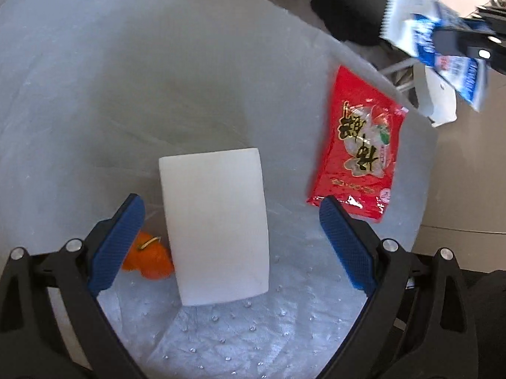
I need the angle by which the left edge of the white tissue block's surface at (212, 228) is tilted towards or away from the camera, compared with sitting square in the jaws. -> 9 degrees towards
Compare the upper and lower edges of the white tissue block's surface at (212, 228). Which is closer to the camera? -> upper
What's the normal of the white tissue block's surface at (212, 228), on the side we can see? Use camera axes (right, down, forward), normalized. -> (0.27, 0.09, -0.96)
